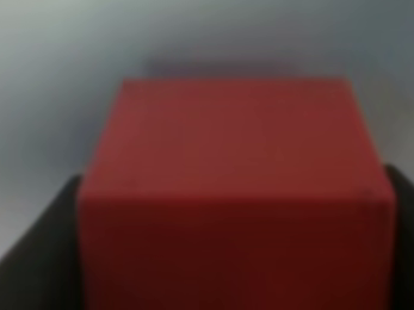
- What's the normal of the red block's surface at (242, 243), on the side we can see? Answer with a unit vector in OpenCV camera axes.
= [-0.02, 0.42, -0.91]
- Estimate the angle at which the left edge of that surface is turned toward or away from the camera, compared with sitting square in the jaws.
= Away by 2°.
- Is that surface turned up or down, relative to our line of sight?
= Down.
